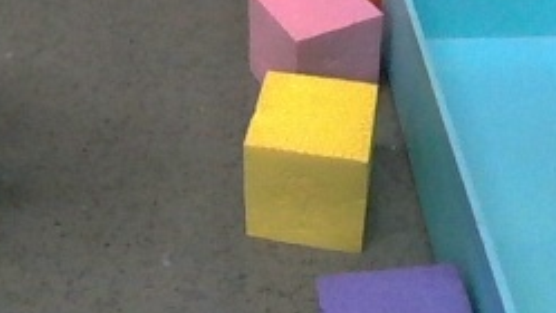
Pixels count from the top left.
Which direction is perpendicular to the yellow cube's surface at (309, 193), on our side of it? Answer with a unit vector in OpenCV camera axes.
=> [-0.19, 0.68, -0.70]
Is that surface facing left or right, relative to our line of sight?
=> Left.
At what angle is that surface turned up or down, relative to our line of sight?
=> Down by 46 degrees.
